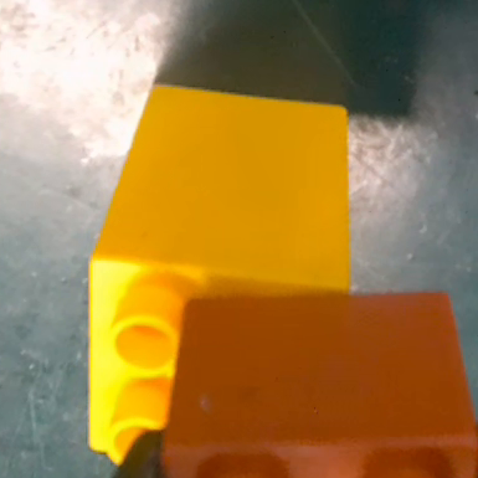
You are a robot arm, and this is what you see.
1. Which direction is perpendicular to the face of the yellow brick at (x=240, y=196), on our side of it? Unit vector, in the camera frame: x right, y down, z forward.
(0.09, -0.76, -0.64)
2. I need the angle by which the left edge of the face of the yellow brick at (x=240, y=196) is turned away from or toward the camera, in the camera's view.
9° toward
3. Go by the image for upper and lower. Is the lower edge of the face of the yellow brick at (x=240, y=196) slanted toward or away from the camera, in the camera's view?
toward
